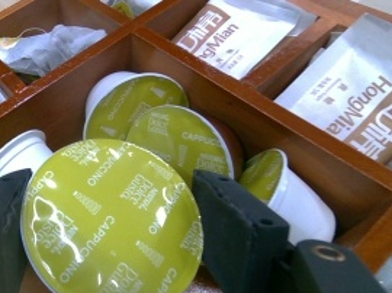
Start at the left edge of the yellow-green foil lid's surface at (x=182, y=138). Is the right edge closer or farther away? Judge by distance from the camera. closer
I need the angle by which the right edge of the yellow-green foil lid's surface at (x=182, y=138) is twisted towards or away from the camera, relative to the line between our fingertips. 50 deg towards
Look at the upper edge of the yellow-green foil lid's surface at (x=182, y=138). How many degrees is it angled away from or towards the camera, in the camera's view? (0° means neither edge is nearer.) 6 deg towards
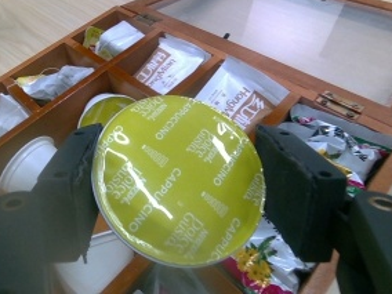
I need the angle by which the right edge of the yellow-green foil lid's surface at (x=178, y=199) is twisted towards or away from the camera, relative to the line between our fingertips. 5 deg away
